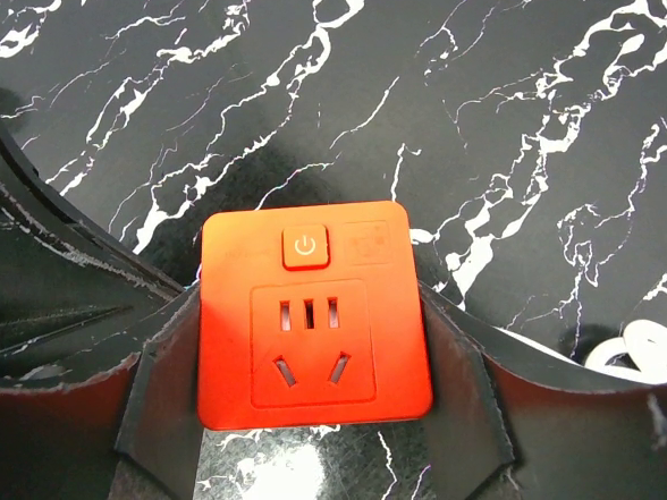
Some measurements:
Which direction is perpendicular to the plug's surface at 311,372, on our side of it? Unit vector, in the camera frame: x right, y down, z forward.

(-0.01, -0.33, -0.95)

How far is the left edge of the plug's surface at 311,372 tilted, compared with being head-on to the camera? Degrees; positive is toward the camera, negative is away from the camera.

-3

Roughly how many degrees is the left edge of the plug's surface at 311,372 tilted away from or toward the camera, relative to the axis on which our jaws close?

2° away from the camera.

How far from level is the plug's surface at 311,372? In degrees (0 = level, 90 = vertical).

8°.

